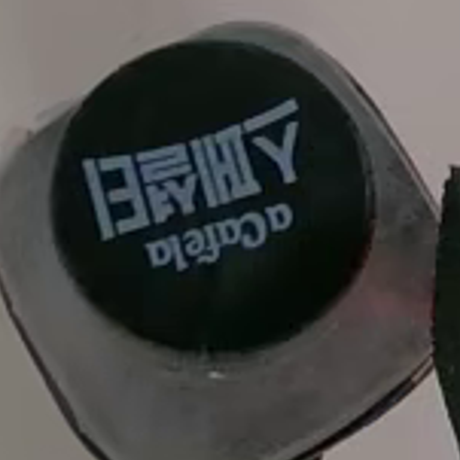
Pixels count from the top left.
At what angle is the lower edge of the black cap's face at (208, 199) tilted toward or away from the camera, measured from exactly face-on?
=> Toward by 10 deg
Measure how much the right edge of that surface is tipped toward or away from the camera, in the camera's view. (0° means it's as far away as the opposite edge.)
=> Toward by 1 deg
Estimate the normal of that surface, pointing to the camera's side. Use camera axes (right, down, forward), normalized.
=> (0.00, -0.15, -0.99)
